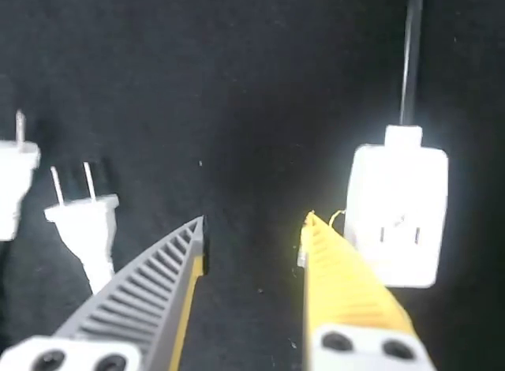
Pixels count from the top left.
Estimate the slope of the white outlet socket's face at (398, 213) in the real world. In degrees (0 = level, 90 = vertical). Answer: 4 deg
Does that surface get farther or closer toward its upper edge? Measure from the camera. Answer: closer
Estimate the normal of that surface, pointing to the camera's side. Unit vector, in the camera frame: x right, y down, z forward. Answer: (-0.05, 0.09, -0.99)
